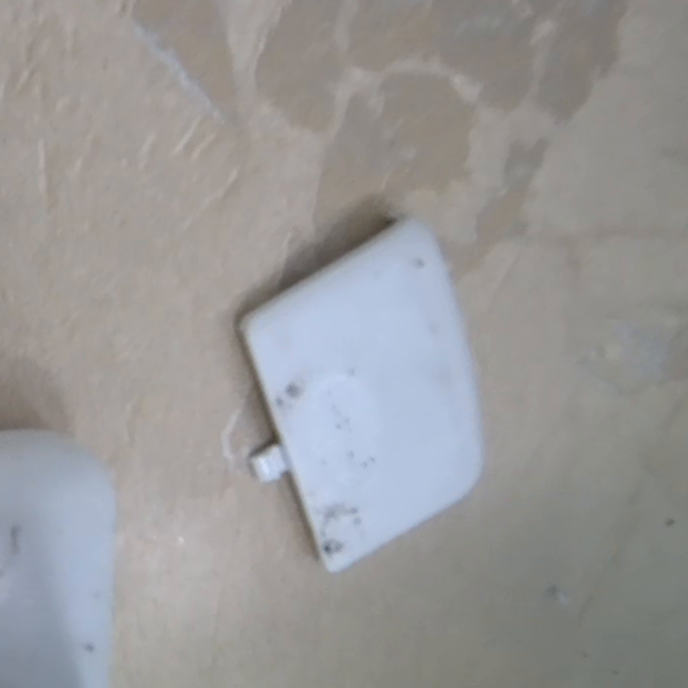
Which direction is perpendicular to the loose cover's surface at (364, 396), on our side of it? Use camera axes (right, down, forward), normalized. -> [0.67, 0.21, -0.71]
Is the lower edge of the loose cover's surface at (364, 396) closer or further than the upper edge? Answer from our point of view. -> Further.
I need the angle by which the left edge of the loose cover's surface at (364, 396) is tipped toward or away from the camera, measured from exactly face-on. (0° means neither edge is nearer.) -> Toward by 45 degrees.
